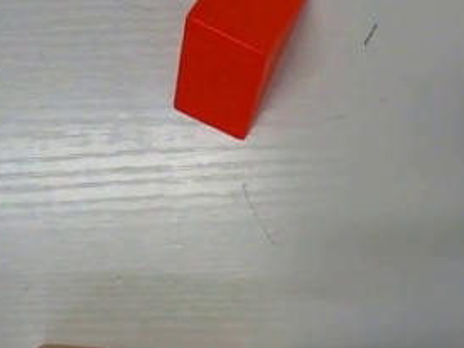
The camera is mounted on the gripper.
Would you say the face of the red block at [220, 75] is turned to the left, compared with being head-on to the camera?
Yep.

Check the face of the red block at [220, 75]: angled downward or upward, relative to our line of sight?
Down.

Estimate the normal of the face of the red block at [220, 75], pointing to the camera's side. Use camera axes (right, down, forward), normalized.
x=-0.40, y=0.67, z=-0.62

